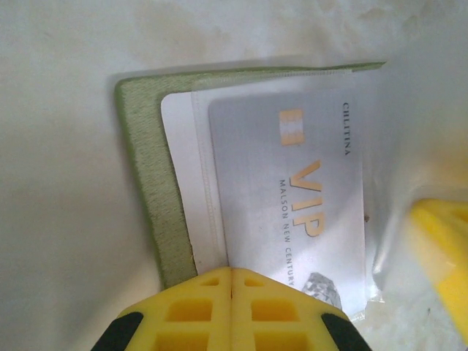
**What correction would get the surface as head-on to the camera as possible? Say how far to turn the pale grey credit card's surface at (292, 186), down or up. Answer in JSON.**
{"turn": "up", "degrees": 7}

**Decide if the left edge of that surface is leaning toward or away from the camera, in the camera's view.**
toward

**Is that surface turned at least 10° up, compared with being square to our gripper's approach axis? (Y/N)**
Y

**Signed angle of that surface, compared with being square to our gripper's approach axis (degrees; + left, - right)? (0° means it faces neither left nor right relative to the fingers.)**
-29

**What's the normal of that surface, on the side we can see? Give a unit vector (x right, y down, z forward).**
[0.46, 0.06, -0.88]

